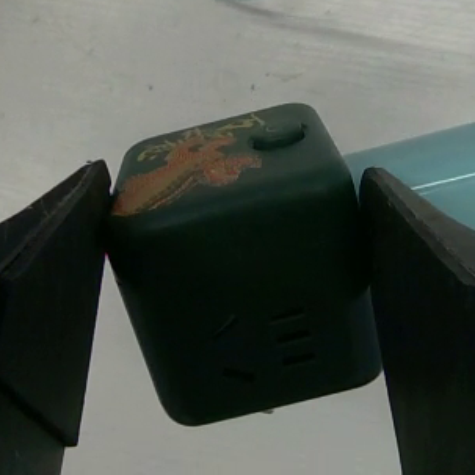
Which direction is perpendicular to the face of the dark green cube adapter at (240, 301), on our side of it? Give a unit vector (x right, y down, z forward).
(0.05, 0.46, -0.89)

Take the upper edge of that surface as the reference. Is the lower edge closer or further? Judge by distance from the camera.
Further

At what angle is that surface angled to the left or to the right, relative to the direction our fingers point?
Right by 4 deg

